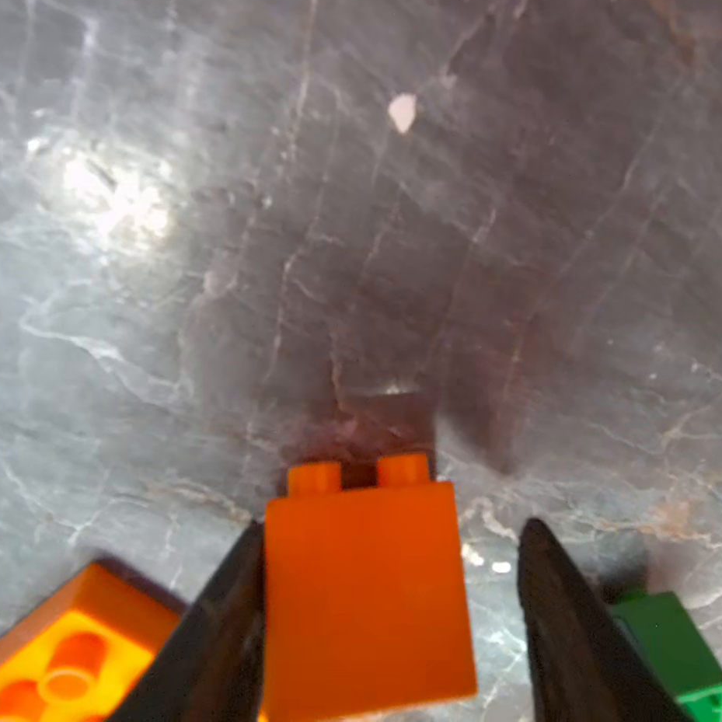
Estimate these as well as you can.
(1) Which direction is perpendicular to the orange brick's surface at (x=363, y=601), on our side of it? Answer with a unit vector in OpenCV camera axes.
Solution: x=0.02, y=-0.20, z=-0.98
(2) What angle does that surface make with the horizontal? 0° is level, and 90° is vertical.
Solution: 45 degrees
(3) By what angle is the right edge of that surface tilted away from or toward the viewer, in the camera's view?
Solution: 2 degrees away
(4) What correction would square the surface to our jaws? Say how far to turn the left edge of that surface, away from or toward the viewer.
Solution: turn it 5 degrees away from the viewer
